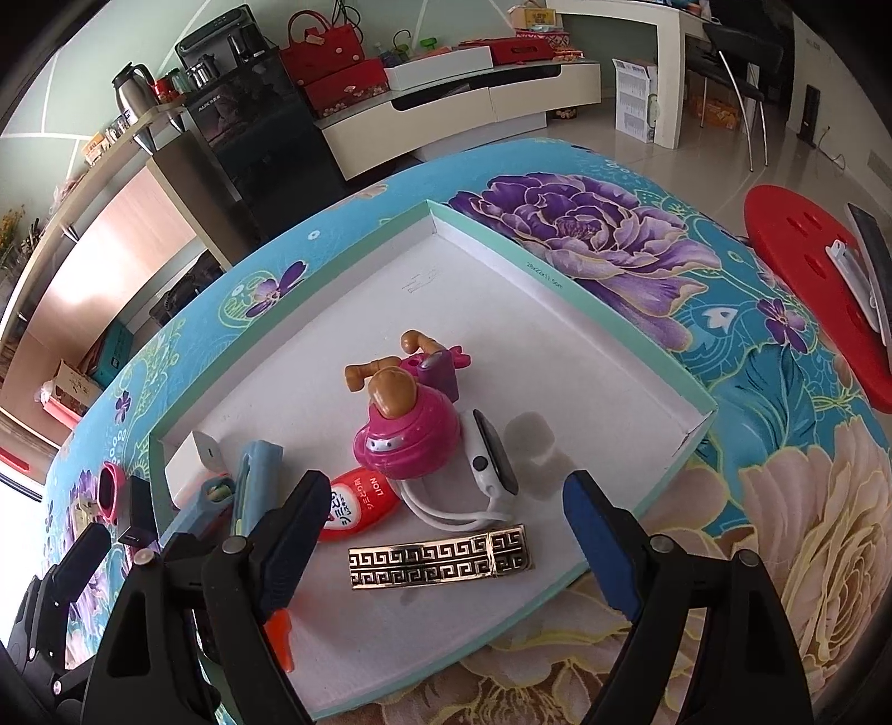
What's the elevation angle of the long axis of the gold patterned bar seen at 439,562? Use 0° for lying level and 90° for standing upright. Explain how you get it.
Ends: right 528,546; left 349,570
Axis, left to right (right, down, forward): x=0.96, y=-0.25, z=-0.12
Up: x=-0.23, y=-0.50, z=-0.83
Result: 0 degrees
